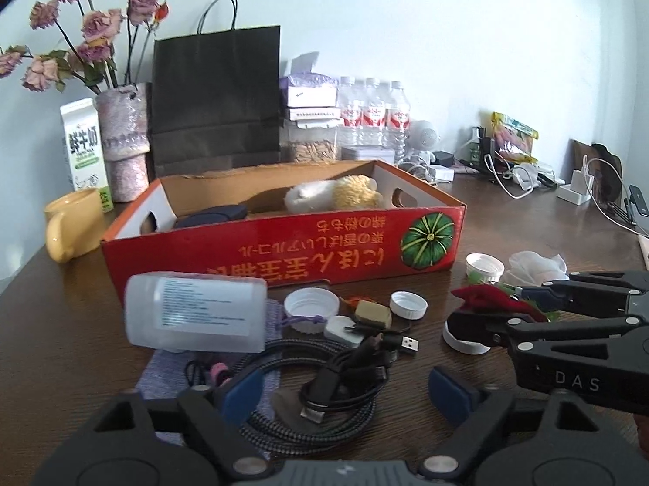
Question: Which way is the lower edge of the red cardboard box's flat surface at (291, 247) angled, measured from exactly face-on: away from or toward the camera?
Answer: away from the camera

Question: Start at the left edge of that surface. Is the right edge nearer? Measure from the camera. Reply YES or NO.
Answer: NO

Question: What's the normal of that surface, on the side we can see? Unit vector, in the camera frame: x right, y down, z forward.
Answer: [0.25, 0.45, -0.86]

